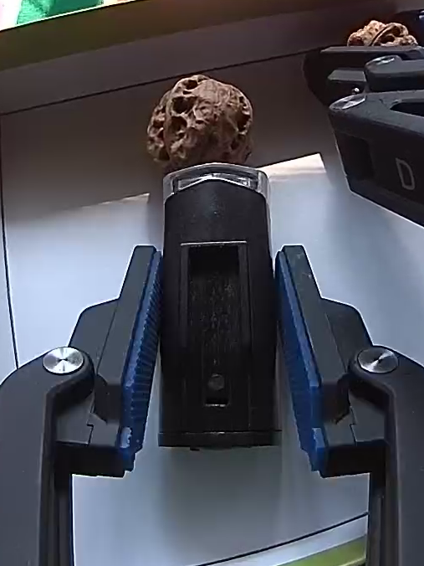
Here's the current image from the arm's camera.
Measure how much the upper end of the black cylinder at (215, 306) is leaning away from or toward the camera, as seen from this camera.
Away by 16°
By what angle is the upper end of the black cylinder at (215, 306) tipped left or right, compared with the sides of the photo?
Left by 1°
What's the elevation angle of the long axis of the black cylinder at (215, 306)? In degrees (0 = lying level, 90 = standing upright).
3°
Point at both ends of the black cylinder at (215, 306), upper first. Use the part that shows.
(212, 163) and (219, 448)
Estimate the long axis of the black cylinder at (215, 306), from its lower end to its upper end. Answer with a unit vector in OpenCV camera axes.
x=-0.02, y=-0.95, z=0.30
